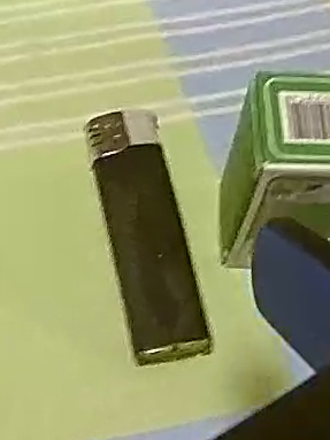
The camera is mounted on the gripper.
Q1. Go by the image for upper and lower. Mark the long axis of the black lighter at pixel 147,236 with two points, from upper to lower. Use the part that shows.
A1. 114,111 and 177,360

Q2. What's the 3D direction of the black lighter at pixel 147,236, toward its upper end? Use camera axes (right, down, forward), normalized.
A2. (-0.24, -0.88, 0.40)

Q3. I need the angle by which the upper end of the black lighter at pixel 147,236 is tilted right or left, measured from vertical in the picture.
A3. Left by 14 deg

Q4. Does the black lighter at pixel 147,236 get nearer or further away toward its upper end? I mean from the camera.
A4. Further away

